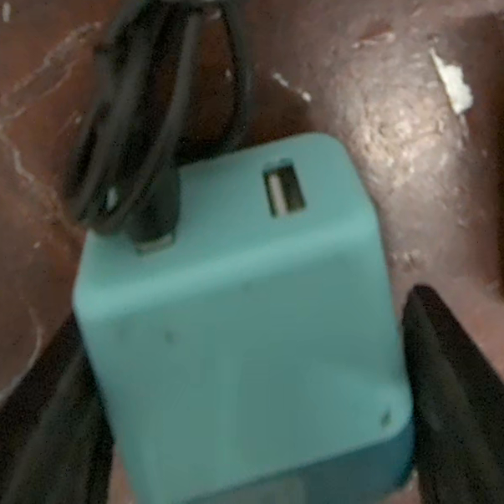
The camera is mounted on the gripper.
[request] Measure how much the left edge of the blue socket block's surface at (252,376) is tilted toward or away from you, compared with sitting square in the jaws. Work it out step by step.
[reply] Normal (right, down, forward): [0.08, 0.53, -0.84]
Line between the fingertips: [1.00, 0.00, -0.01]
Result: 5° toward
